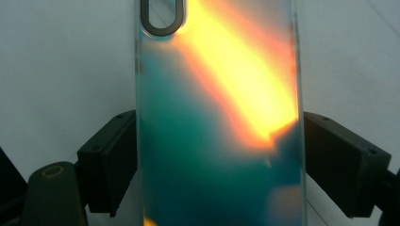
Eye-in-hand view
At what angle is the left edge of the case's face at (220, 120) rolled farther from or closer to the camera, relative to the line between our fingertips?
2 degrees farther.
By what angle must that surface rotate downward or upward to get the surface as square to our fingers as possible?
Turn it 19 degrees down.
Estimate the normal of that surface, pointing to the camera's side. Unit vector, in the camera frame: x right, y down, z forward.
(-0.02, -0.02, -1.00)
